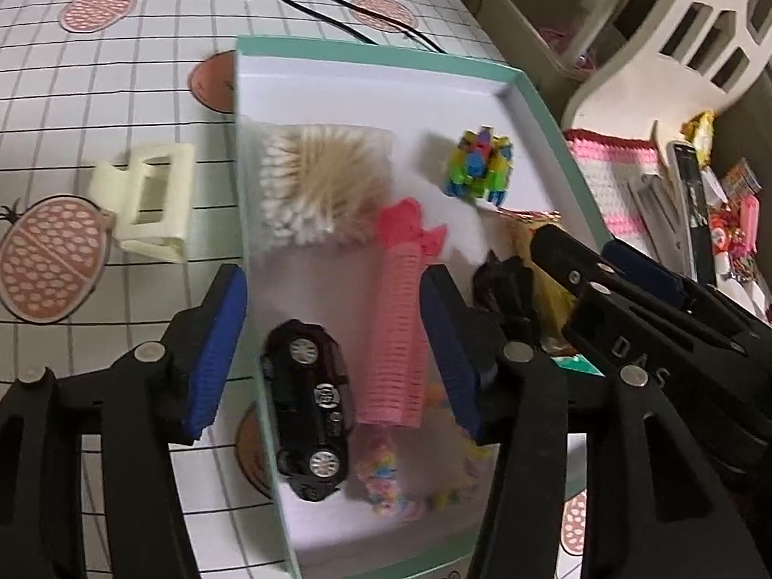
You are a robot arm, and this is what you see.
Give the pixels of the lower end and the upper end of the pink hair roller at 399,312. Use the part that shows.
388,426 and 406,197
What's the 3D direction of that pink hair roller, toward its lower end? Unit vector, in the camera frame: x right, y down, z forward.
x=-0.08, y=0.89, z=-0.45
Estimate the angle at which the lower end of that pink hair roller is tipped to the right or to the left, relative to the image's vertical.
5 deg left
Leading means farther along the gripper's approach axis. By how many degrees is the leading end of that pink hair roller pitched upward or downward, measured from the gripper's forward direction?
32 deg up
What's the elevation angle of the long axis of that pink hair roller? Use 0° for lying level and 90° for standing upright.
3 deg
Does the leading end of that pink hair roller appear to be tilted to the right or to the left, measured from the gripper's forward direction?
right
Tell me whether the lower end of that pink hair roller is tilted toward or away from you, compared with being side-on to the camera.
toward
